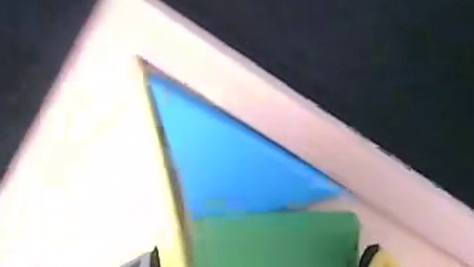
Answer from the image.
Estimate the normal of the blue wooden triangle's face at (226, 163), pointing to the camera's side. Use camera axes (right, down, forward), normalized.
(0.04, 0.38, -0.92)
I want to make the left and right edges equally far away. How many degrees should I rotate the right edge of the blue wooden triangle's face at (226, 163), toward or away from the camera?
Turn it 2 degrees toward the camera
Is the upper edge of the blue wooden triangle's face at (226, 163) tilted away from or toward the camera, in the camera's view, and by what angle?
25 degrees toward
